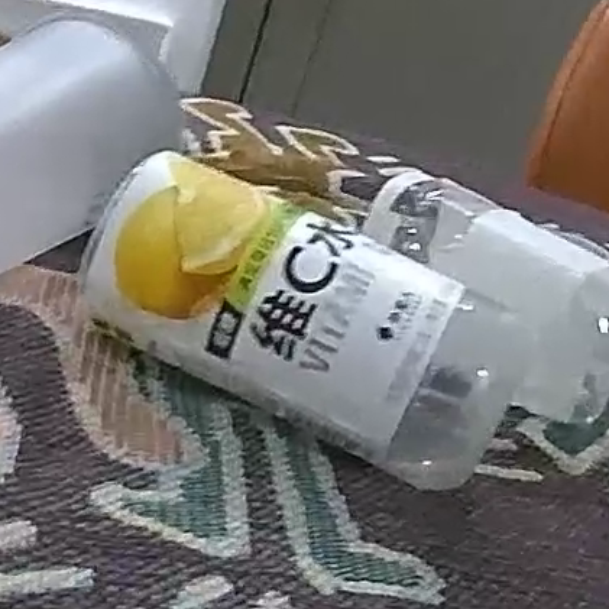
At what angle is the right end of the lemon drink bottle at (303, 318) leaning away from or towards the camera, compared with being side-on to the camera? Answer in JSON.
{"direction": "towards", "degrees": 6}

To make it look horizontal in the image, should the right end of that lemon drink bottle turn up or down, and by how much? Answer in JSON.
{"turn": "up", "degrees": 27}

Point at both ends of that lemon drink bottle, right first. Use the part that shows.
(502, 421) and (101, 220)

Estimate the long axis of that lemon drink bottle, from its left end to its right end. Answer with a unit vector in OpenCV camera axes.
[0.89, 0.44, -0.10]

